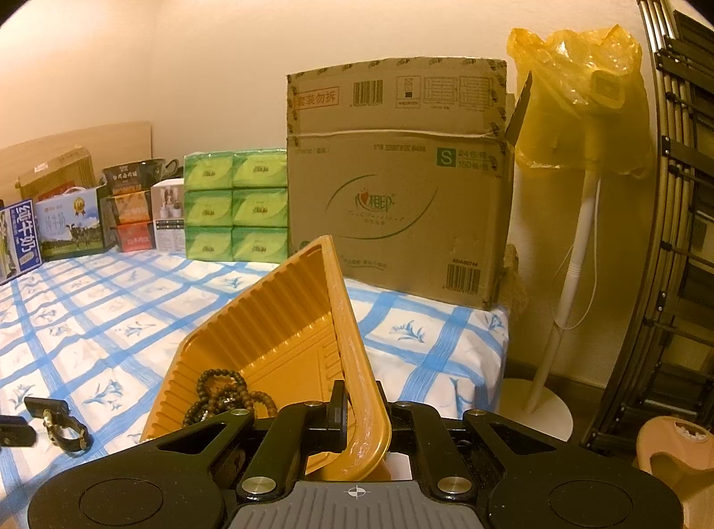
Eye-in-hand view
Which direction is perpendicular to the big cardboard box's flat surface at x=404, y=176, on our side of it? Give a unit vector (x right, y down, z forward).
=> x=-0.49, y=0.29, z=-0.82
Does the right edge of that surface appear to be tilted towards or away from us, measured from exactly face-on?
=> Towards us
